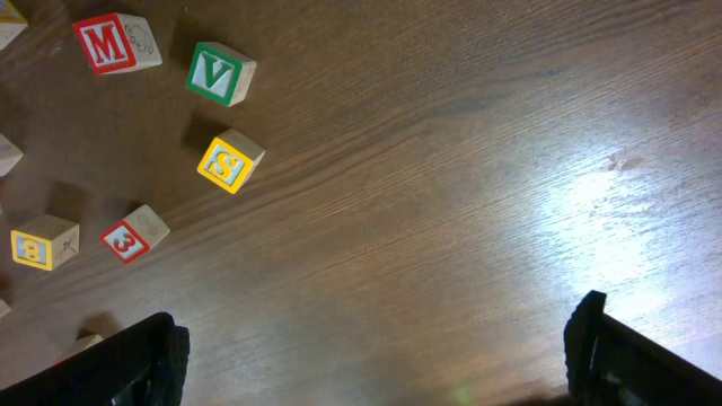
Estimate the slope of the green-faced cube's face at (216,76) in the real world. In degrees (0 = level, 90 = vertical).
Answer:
1 degree
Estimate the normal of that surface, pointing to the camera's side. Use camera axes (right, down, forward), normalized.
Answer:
x=-0.04, y=0.39, z=-0.92
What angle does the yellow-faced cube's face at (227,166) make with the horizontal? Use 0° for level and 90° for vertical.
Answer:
1 degree
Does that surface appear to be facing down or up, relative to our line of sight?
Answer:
down
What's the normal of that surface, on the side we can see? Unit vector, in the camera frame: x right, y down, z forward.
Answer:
x=-0.04, y=0.38, z=-0.92
